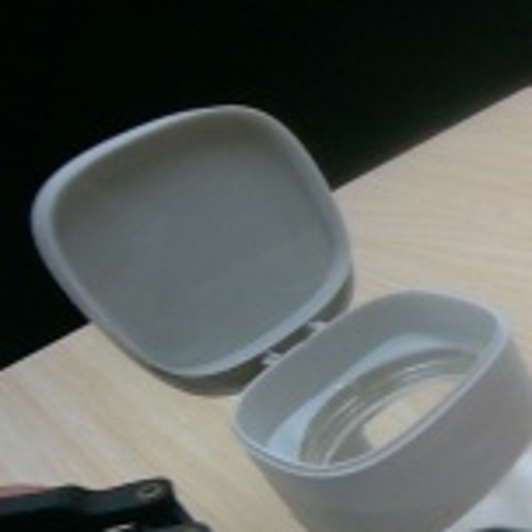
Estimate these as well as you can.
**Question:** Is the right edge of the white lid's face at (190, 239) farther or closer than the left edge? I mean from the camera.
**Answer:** farther

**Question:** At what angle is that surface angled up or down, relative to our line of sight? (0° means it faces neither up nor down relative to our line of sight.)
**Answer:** 9 deg down

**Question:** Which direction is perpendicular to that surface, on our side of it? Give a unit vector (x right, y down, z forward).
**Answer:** (0.51, 0.17, -0.84)

